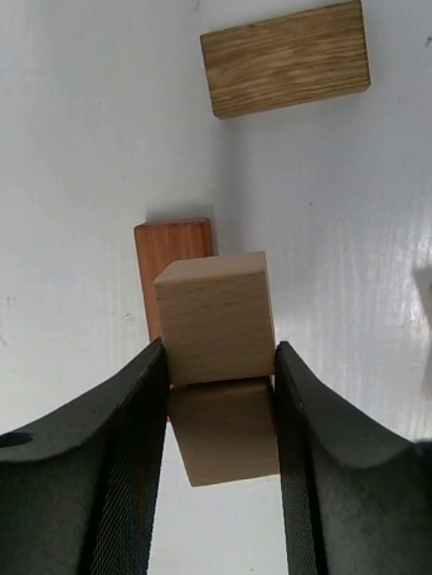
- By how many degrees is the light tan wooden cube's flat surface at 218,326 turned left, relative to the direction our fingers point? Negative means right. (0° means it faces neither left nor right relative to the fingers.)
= 0
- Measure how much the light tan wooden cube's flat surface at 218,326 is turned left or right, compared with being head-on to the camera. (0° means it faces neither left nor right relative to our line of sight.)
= 4 degrees left.
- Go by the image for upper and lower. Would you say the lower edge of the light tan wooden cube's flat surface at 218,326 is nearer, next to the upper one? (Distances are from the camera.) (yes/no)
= No.
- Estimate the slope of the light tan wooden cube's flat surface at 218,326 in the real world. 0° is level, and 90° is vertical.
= 6 degrees.
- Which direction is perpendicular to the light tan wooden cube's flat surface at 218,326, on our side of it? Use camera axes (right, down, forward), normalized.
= [-0.07, 0.26, -0.96]
